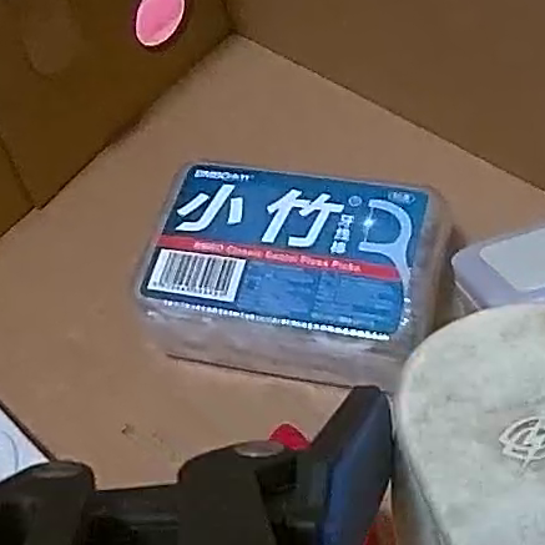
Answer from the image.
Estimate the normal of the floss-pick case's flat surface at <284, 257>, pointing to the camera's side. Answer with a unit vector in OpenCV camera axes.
[-0.19, -0.53, -0.82]
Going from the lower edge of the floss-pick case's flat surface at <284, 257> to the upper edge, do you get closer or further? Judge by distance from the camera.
further
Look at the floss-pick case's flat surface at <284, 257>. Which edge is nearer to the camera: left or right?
right
